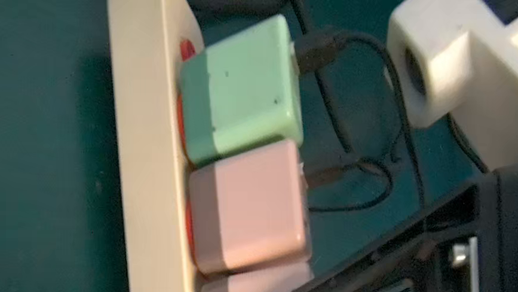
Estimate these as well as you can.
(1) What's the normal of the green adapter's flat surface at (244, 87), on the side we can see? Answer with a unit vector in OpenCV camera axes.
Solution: x=-0.18, y=-0.49, z=-0.85
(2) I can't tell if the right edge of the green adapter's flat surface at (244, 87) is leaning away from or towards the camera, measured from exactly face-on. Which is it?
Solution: towards
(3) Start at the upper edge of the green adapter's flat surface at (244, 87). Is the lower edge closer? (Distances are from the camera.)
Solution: yes
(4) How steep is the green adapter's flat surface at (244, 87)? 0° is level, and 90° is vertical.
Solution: 55 deg
